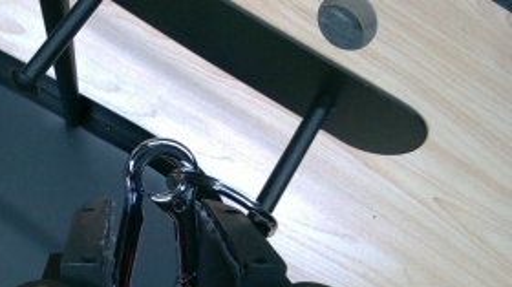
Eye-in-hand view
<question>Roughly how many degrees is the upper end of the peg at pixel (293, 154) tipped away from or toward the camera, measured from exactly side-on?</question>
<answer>27 degrees away</answer>
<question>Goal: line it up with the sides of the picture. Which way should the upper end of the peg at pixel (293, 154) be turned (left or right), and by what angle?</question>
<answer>Turn it 30 degrees left</answer>
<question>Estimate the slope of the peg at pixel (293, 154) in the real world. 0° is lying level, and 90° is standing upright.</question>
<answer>0 degrees</answer>
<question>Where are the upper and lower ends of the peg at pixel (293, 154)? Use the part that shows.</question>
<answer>(328, 95) and (262, 208)</answer>
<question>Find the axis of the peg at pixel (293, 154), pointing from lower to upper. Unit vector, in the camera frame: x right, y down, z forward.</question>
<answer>[0.45, -0.79, 0.42]</answer>
